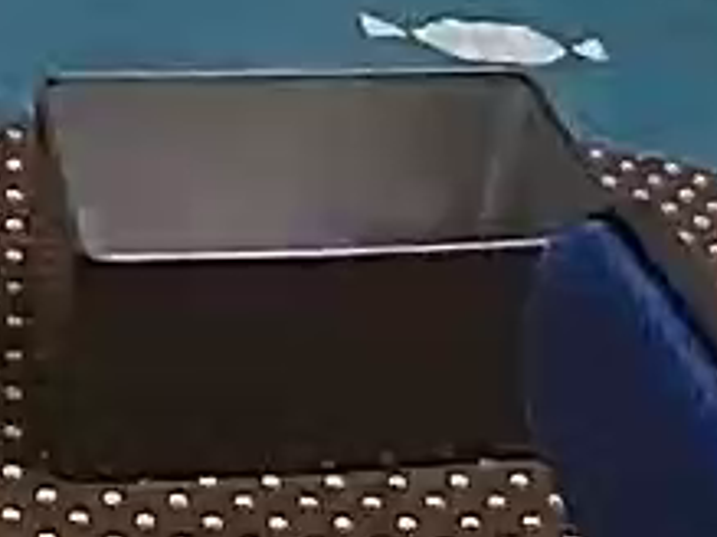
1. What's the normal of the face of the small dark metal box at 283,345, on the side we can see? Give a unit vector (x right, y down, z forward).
(0.24, 0.54, -0.81)
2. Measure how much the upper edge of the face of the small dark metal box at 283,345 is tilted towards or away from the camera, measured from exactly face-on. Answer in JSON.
{"direction": "towards", "degrees": 36}
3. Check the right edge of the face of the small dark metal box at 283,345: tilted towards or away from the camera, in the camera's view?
Away
